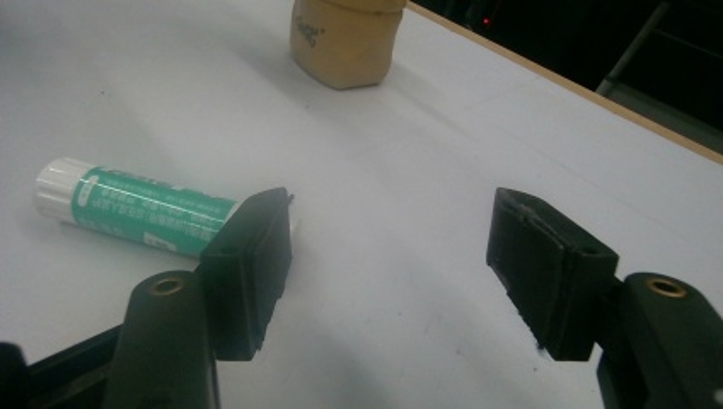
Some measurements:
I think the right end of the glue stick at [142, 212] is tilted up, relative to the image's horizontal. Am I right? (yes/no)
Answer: No.
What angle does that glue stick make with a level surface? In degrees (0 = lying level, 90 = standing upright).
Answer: 1 deg.
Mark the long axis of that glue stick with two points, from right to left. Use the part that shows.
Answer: [228, 235] and [34, 183]
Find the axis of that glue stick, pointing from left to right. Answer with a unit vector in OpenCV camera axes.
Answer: [0.97, 0.26, -0.01]
